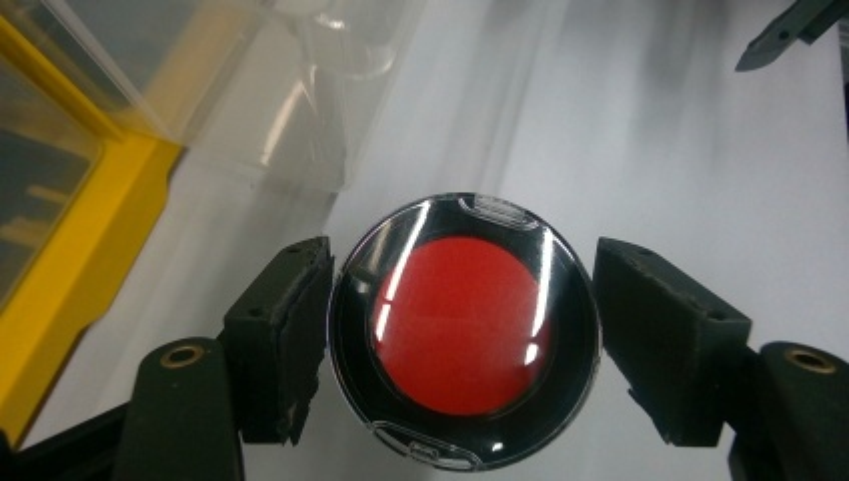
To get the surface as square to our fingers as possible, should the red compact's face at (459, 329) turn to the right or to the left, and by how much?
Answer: Turn it 1 degree to the left.
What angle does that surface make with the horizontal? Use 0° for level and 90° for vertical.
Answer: 5 degrees.
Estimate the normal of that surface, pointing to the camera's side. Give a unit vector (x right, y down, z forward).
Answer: (0.01, -0.28, -0.96)
